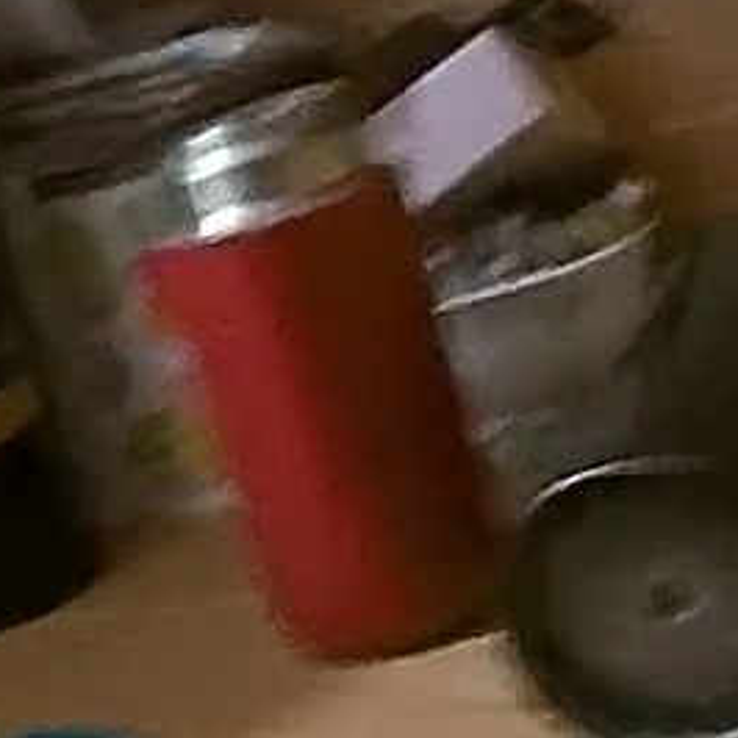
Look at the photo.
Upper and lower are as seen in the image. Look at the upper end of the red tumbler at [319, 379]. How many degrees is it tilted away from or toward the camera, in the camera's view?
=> 13 degrees toward the camera
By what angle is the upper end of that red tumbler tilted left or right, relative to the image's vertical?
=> 18 degrees left
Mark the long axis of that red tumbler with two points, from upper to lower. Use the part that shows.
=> [233, 103] and [409, 655]
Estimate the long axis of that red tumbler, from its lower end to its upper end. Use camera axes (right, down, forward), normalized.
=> (-0.29, -0.93, -0.22)
